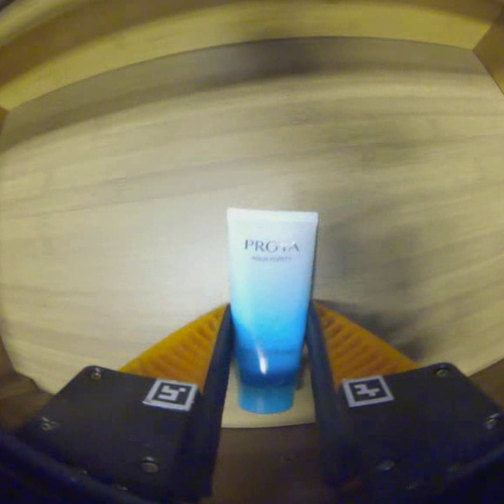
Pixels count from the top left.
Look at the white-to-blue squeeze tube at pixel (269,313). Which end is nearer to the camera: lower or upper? upper
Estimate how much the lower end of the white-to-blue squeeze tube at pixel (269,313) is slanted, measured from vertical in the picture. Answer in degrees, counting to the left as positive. 2
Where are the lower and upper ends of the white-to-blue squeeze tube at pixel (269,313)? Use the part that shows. (265,414) and (273,209)
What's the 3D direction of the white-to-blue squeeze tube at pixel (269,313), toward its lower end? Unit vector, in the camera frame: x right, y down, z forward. [-0.03, 0.99, 0.17]
